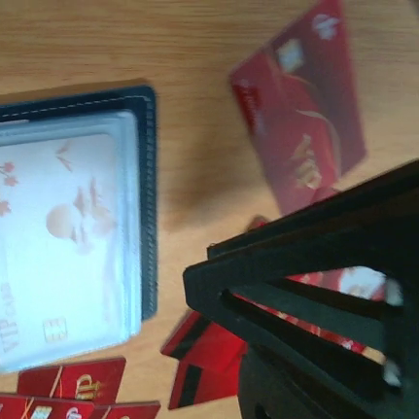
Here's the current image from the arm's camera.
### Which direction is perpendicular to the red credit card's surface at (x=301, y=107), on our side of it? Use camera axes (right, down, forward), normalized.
[0.57, 0.39, -0.73]

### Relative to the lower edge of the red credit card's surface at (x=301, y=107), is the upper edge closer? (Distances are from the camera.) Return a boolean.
true

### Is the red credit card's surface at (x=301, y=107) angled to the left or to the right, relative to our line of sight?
right

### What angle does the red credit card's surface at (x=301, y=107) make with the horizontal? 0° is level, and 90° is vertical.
0 degrees

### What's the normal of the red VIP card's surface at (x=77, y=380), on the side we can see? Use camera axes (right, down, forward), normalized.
[0.57, 0.38, -0.73]

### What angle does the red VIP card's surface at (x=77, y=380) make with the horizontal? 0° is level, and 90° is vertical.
1 degree

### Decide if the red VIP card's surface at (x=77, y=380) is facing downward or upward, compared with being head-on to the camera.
down

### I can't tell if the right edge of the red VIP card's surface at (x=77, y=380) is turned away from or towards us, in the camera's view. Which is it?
away

